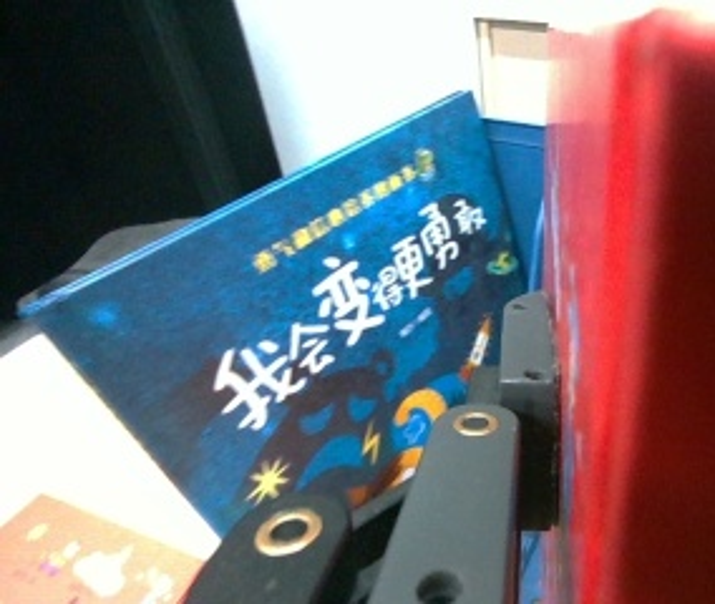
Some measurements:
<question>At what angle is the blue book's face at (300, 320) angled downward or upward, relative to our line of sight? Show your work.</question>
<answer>Normal (right, down, forward): [0.64, 0.12, -0.76]
Result: 10 deg down</answer>
